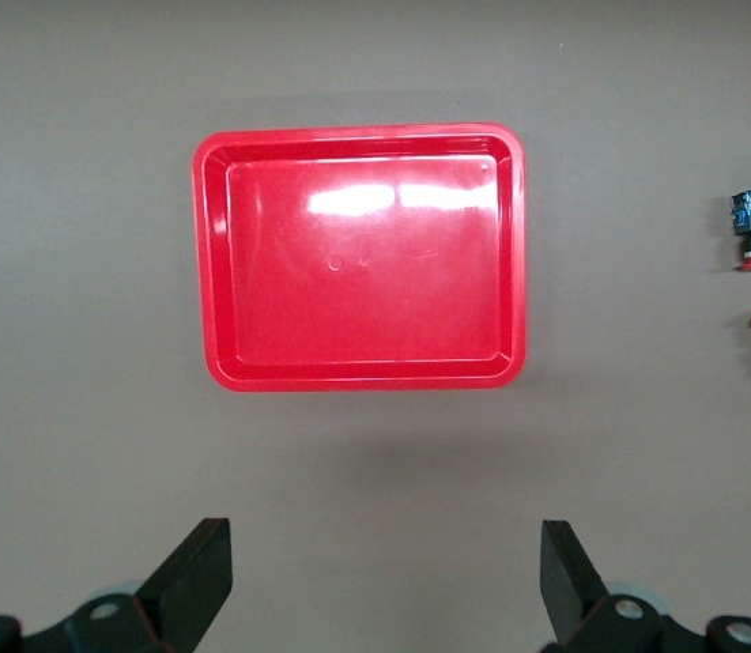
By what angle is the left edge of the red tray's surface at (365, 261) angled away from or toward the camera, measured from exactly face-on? away by 8°
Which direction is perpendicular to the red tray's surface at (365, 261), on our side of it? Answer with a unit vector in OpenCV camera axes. x=-0.12, y=0.11, z=-0.99
